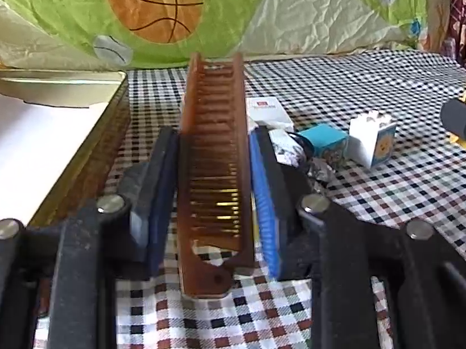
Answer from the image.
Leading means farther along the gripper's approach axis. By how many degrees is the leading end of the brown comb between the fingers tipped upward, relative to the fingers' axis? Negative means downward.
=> 31
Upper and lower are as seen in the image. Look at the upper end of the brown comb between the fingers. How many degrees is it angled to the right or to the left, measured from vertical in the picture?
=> To the right by 2°.
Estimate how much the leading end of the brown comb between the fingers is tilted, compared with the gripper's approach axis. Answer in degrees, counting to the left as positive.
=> -2
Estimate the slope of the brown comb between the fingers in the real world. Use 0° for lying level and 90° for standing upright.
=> 33°.
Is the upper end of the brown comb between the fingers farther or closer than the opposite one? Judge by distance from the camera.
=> Farther.
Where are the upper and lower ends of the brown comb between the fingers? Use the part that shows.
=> (217, 53) and (210, 299)
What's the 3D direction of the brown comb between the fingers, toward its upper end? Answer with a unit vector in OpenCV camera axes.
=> [-0.01, -0.92, 0.40]
